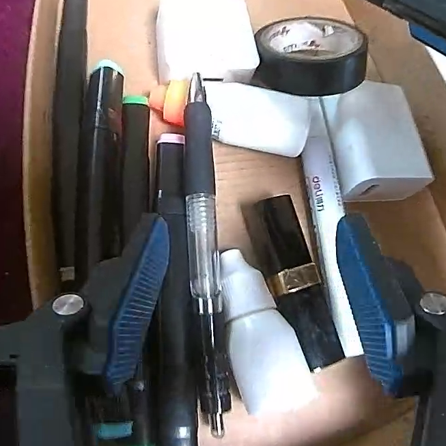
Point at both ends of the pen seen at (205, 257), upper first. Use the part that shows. (196, 73) and (220, 437)
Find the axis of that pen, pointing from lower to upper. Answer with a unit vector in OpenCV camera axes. (-0.06, -0.99, 0.15)
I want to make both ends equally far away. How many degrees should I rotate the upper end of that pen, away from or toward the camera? turn it 5 deg toward the camera
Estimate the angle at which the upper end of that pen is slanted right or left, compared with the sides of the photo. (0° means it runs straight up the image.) 4 deg left
